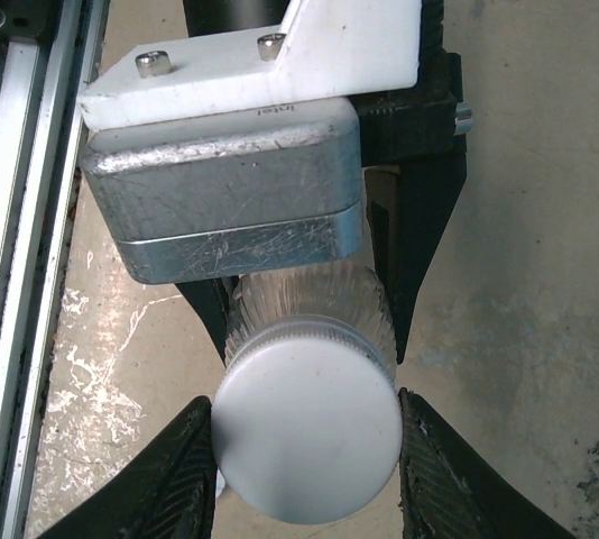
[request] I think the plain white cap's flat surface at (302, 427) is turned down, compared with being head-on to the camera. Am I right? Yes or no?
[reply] Yes.
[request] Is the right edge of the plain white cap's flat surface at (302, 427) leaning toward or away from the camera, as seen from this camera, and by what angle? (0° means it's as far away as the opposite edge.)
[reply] 1 degree toward.
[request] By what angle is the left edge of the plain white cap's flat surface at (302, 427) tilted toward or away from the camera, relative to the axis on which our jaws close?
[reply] 0 degrees.
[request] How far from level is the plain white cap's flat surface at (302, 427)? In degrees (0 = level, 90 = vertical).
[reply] 14 degrees.
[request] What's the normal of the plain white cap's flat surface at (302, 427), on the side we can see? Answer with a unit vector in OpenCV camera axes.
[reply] x=-0.02, y=0.16, z=-0.99
